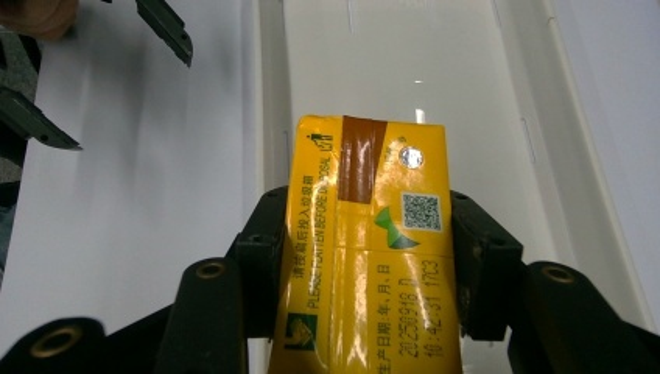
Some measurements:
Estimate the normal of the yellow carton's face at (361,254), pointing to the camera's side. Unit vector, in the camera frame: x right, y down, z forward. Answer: [0.00, -0.38, -0.93]
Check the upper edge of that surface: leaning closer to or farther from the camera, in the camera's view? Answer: Farther from the camera.
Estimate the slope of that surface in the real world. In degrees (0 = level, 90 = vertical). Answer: 6°.
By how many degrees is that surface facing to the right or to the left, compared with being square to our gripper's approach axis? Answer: To the left by 1°.
